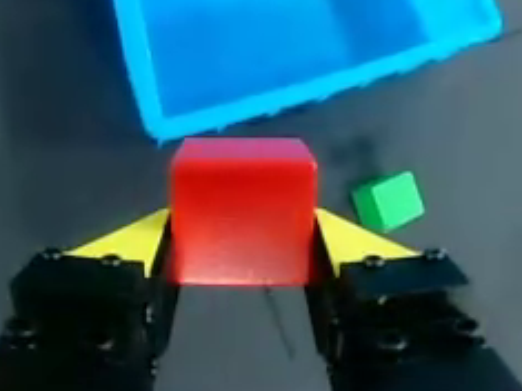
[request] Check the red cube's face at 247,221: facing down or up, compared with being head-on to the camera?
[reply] down
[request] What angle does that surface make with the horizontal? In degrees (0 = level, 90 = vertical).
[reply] 26°
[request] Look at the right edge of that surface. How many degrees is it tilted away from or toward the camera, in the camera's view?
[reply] 1° away from the camera
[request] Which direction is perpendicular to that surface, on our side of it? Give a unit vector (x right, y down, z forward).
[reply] [0.05, 0.37, -0.93]
